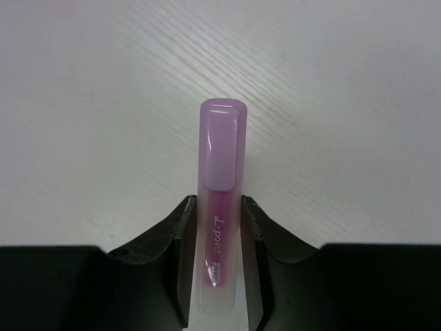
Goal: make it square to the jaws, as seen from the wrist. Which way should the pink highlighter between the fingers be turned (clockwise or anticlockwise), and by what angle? turn it 3° anticlockwise
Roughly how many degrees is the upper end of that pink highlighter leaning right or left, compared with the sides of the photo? 2° right
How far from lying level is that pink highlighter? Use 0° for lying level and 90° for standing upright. 17°
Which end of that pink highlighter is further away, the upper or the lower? lower
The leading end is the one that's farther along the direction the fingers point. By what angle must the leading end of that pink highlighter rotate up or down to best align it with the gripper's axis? turn it 55° down
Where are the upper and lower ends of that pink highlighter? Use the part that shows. (x=221, y=98) and (x=215, y=313)
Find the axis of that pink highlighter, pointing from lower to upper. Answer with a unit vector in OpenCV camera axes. [0.03, -0.97, -0.25]
